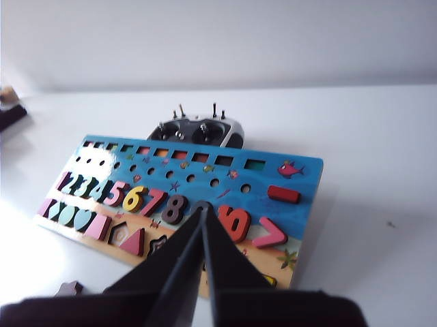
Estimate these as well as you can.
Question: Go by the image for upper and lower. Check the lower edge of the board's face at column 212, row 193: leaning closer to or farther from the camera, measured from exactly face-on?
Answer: closer to the camera

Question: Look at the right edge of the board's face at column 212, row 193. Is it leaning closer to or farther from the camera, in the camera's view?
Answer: closer to the camera

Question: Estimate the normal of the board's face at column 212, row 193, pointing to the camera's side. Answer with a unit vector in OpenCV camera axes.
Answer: (-0.32, -0.52, -0.79)

